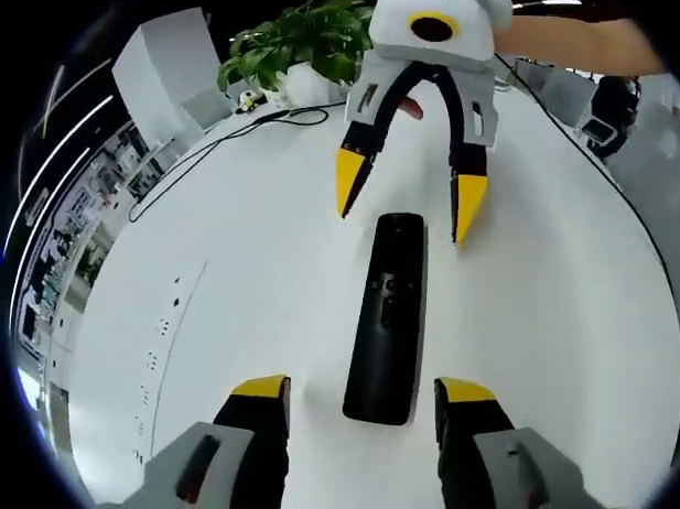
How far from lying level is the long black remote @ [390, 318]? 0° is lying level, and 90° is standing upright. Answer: 1°
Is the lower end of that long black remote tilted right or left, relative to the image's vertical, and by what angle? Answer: left by 6°
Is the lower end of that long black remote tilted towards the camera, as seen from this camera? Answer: yes
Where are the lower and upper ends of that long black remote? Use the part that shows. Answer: [376, 423] and [399, 212]
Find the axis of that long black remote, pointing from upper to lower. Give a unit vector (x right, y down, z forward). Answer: x=-0.20, y=0.82, z=-0.53
